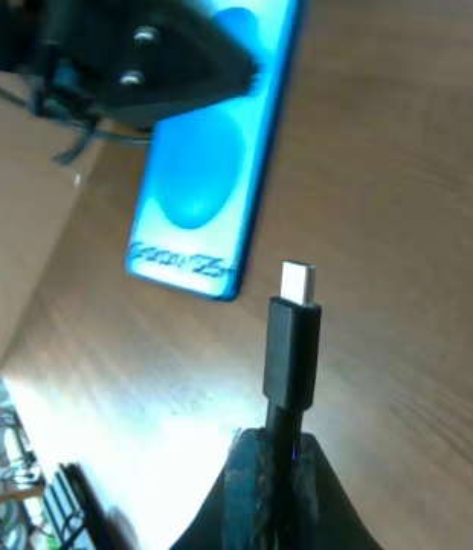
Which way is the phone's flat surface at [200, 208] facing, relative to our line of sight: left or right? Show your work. Normal (right, down, forward): x=-0.65, y=-0.13, z=-0.75
Result: left
